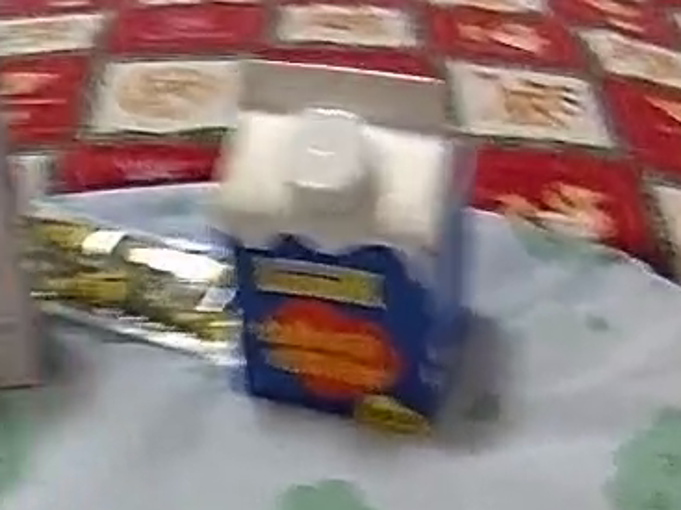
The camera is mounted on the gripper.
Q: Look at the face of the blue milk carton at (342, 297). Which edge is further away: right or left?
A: Left
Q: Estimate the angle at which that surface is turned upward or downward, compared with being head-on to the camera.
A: 34° down
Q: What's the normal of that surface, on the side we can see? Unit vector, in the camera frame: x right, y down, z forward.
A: x=-0.26, y=0.51, z=-0.82
